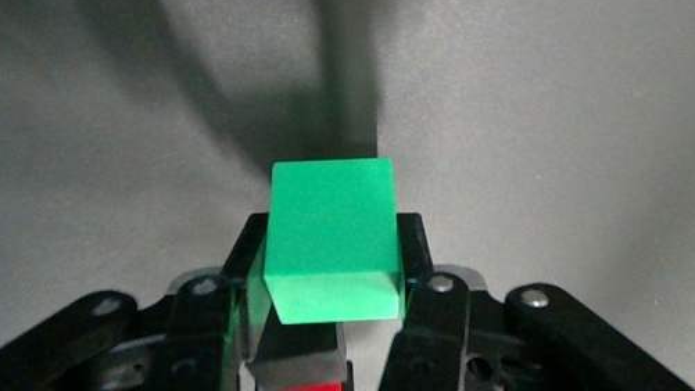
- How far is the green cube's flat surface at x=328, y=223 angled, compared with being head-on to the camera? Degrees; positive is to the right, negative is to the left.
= -7
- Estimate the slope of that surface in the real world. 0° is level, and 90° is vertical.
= 87°.
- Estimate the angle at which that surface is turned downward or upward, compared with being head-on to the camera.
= 28° upward.
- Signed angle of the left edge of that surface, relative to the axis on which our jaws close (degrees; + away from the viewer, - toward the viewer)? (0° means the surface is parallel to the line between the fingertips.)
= 2
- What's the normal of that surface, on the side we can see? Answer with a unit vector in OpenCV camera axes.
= (-0.08, -0.52, -0.85)
